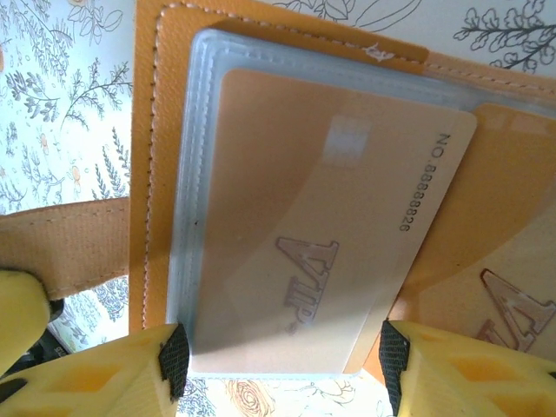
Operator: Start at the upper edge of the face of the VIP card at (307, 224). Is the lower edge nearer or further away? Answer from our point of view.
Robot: Further away.
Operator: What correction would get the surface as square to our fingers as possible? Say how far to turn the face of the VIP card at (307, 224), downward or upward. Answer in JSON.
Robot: {"turn": "up", "degrees": 4}
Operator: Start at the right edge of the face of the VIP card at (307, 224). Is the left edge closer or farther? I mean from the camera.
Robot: Closer.
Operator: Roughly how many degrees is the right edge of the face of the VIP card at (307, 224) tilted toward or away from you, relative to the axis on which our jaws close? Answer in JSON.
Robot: {"direction": "away", "degrees": 6}
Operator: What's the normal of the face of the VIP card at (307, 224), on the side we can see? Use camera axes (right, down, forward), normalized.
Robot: [0.10, 0.49, -0.87]
